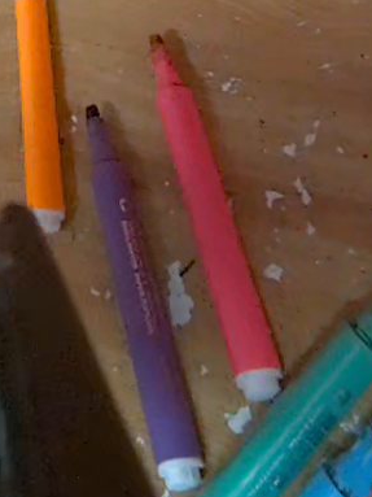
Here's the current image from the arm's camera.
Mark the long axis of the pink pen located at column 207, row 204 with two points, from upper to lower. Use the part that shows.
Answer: column 156, row 38 and column 267, row 401
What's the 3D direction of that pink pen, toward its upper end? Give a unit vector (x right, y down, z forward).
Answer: x=-0.24, y=-0.92, z=0.31
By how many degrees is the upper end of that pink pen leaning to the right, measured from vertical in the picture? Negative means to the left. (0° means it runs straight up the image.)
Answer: -17
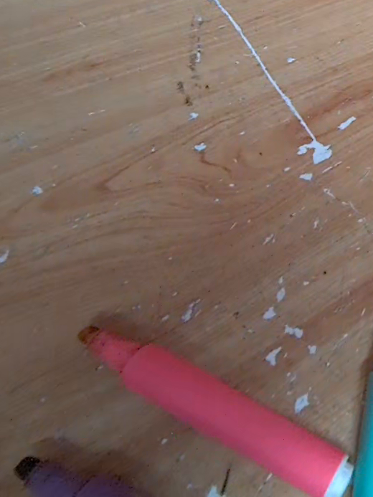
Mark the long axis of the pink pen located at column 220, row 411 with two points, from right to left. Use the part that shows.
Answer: column 348, row 484 and column 81, row 332
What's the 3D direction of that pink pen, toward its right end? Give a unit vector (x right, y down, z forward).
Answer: x=0.75, y=0.52, z=-0.40
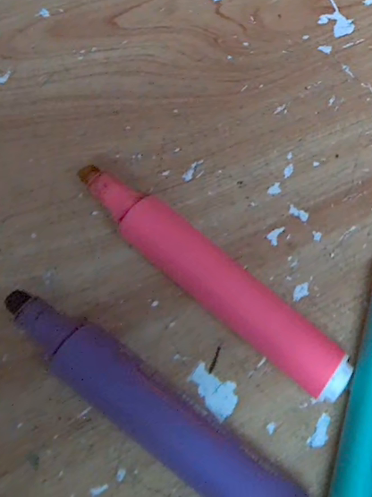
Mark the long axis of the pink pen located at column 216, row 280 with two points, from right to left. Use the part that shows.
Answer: column 345, row 387 and column 82, row 168
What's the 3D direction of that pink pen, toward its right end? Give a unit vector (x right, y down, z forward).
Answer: x=0.74, y=0.63, z=-0.23
